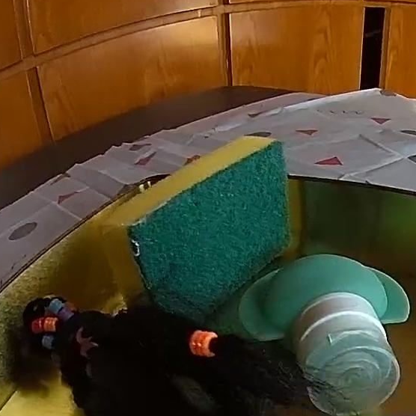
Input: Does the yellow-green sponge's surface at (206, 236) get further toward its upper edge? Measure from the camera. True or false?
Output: false
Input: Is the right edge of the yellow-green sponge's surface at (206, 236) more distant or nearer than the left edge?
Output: more distant
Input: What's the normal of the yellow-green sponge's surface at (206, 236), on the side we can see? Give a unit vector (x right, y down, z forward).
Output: [0.69, 0.13, -0.71]
